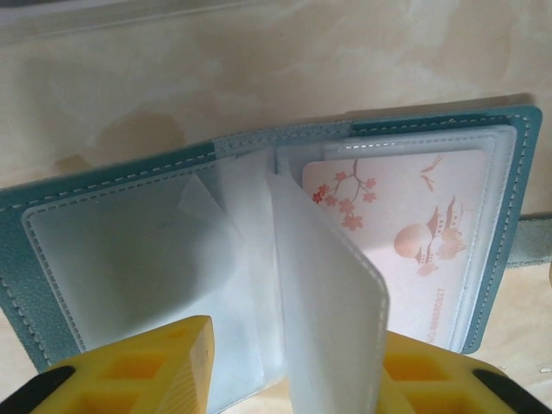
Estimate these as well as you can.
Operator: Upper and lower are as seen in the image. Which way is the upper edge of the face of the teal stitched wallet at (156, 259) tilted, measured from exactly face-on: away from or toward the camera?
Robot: Toward the camera.
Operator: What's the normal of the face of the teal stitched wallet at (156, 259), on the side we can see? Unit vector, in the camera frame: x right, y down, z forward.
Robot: x=0.29, y=0.34, z=-0.89
